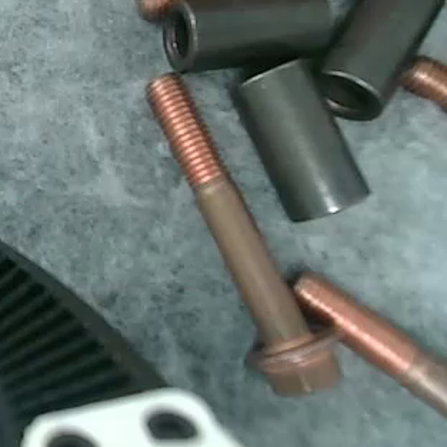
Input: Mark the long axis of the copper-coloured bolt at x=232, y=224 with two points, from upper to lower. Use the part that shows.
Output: x=160, y=77 and x=313, y=392
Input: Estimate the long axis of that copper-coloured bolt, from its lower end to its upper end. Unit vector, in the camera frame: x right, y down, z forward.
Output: (-0.40, -0.92, 0.04)
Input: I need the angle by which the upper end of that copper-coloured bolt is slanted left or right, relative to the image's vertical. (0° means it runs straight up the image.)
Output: 26° left
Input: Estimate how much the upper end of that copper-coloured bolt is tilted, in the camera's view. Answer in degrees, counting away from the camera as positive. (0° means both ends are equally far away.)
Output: 2
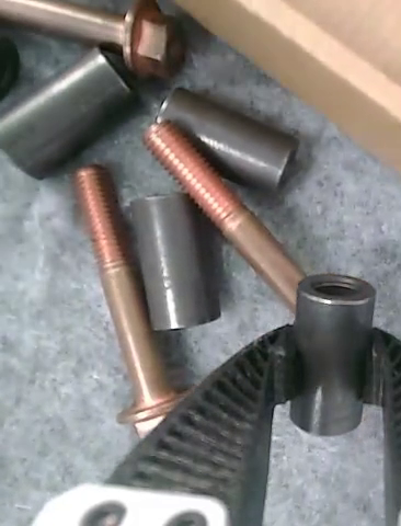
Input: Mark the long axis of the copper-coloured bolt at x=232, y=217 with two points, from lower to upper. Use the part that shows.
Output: x=306, y=299 and x=150, y=126
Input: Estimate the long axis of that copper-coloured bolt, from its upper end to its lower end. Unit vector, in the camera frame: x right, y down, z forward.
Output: (0.66, 0.75, -0.06)
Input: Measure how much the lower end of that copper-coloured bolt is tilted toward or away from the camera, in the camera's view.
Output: 5° toward the camera
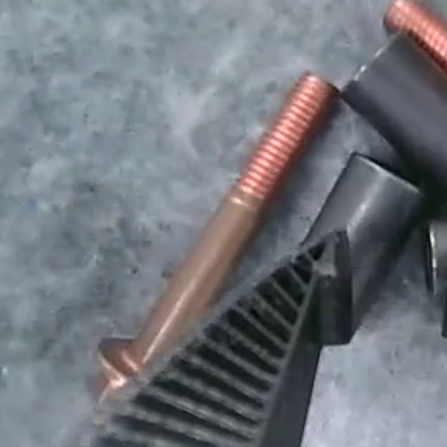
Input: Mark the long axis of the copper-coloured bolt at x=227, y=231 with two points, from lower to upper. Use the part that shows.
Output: x=115, y=402 and x=325, y=80
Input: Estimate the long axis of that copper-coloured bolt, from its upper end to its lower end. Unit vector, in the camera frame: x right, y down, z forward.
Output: (-0.53, 0.84, 0.11)
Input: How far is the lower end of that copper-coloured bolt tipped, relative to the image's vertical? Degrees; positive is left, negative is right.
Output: 33
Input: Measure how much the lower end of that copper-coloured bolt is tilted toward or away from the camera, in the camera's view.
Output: 7° away from the camera
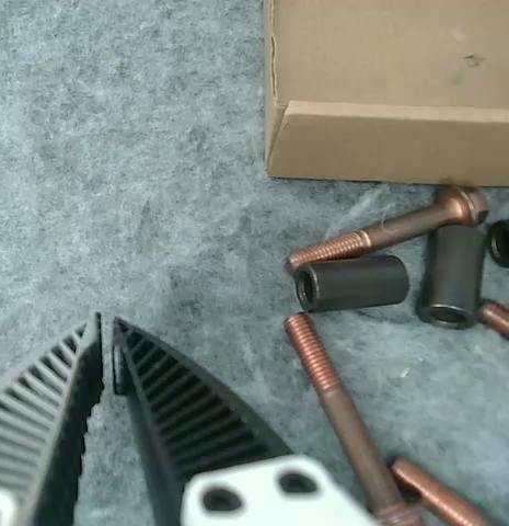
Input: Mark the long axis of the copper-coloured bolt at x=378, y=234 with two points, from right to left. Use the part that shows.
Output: x=486, y=198 and x=286, y=266
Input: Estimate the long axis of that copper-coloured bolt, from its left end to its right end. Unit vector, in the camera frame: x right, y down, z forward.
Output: (0.93, -0.32, 0.19)
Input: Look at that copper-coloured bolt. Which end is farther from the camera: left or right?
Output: The right end
